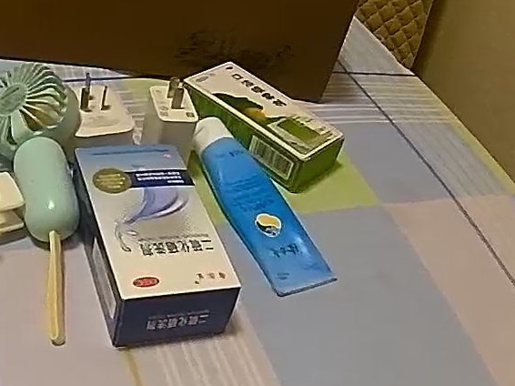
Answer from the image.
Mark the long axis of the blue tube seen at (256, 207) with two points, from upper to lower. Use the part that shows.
(198, 121) and (311, 294)
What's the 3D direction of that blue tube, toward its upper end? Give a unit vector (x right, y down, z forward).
[-0.52, -0.77, 0.37]
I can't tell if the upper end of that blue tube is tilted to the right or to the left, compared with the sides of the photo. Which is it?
To the left.
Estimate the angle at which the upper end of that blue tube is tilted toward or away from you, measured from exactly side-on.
21° away from me.
